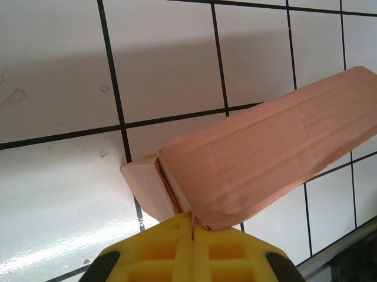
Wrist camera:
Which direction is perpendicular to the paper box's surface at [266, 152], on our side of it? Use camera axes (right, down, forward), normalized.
x=0.21, y=-0.50, z=-0.84
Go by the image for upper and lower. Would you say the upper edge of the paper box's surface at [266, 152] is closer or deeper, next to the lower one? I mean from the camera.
Deeper
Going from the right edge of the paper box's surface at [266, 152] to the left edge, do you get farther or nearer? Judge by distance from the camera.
Nearer
